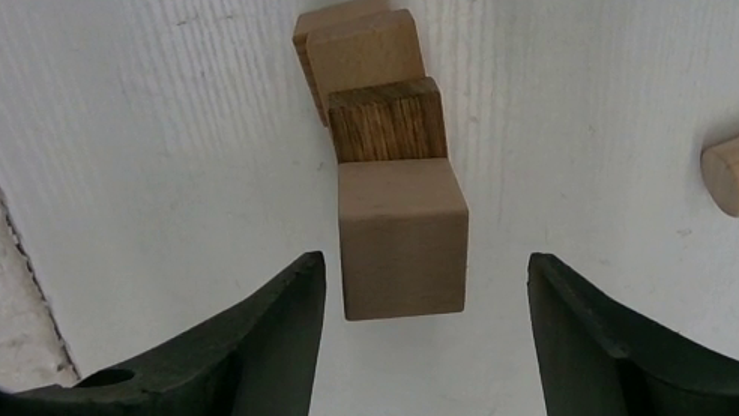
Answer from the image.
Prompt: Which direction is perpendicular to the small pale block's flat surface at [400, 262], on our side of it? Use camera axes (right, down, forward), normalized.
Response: (0.03, 0.47, -0.88)

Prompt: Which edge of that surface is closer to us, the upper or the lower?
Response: the upper edge

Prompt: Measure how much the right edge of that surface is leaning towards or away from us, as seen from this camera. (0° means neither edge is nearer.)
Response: 5 deg away from us

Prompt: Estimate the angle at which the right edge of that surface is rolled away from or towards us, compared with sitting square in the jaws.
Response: 8 deg away from us

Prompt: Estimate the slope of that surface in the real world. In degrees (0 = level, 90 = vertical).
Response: 1 deg

